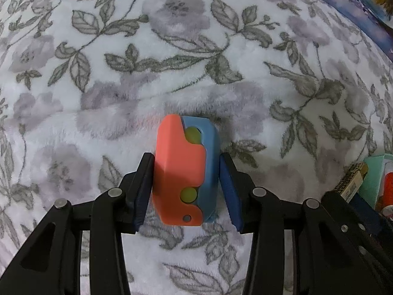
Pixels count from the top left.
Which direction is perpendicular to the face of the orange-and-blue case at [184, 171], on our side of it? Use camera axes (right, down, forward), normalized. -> (0.18, -0.13, -0.98)
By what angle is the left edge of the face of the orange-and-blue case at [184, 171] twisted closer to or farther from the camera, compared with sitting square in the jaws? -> Closer to the camera by 6°.
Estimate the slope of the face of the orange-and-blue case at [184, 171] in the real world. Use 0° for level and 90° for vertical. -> 5°.
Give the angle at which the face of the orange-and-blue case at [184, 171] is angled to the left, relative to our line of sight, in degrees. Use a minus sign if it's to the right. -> -7
